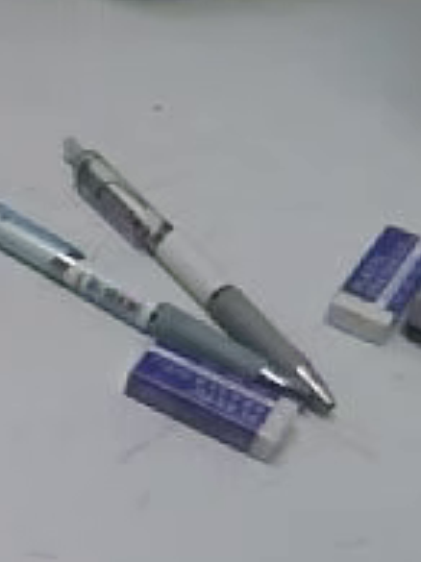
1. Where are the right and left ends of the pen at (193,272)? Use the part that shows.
(337,404) and (58,148)
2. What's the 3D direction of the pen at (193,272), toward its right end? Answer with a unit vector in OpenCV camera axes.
(0.62, 0.62, -0.49)
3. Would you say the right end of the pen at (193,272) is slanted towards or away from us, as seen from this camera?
towards
